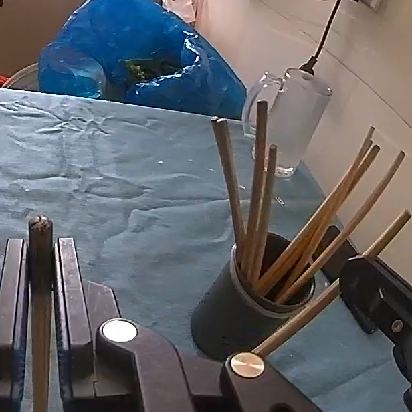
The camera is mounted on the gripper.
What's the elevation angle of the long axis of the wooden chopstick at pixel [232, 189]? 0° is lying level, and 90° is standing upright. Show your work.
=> Ends: lower [242, 261]; upper [218, 117]
Axis, upper to lower (right, down, forward): x=0.18, y=0.85, z=0.49
Up: x=0.38, y=-0.71, z=-0.60
Result: 56°
